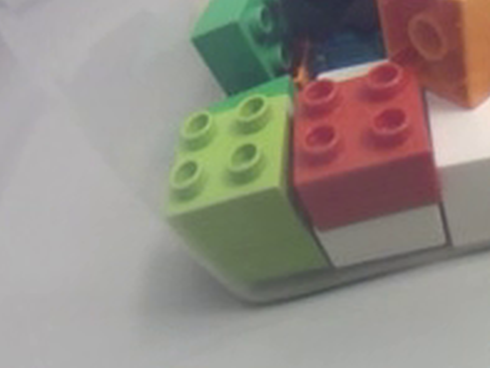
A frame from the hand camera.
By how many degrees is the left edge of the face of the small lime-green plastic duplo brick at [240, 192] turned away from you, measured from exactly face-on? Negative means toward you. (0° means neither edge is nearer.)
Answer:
11
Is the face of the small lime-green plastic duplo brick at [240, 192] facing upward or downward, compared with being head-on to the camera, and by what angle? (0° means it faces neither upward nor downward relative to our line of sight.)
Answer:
49 deg downward.
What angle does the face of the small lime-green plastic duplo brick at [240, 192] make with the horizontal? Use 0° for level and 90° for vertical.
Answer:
87 deg.
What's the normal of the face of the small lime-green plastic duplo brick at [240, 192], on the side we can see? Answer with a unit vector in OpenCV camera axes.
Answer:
(-0.12, 0.74, -0.66)
